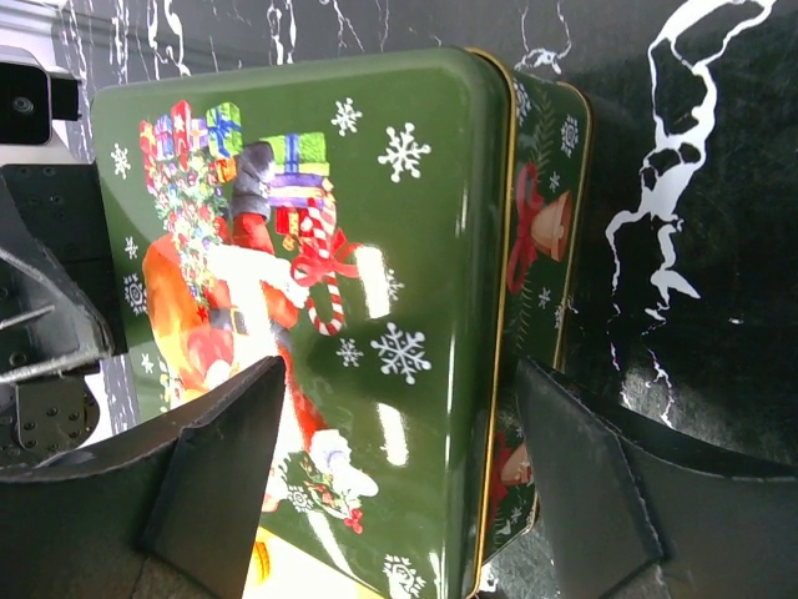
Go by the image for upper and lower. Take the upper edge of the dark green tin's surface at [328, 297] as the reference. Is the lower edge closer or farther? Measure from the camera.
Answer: Farther.
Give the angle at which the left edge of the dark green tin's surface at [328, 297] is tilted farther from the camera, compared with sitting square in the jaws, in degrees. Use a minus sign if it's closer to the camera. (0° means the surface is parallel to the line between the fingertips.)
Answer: 35
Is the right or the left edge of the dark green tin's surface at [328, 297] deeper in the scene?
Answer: Left.
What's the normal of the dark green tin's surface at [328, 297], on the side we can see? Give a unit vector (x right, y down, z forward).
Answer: [-0.59, 0.21, -0.78]
